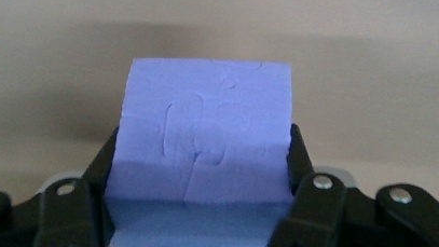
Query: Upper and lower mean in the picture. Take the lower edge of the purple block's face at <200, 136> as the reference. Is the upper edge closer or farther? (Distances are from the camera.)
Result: farther
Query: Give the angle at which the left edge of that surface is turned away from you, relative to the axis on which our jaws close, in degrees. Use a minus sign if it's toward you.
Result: -1
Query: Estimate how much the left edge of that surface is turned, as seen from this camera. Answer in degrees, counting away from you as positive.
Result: 3
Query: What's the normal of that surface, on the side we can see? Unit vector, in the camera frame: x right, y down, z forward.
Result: [-0.01, -0.56, -0.83]
